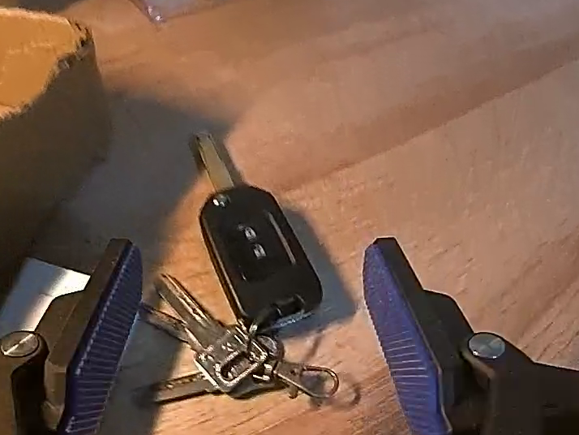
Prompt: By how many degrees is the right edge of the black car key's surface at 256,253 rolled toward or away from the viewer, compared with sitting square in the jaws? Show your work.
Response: Normal (right, down, forward): (0.03, -0.60, -0.80)
Line between the fingertips: (1.00, -0.01, 0.08)
Result: toward by 2 degrees

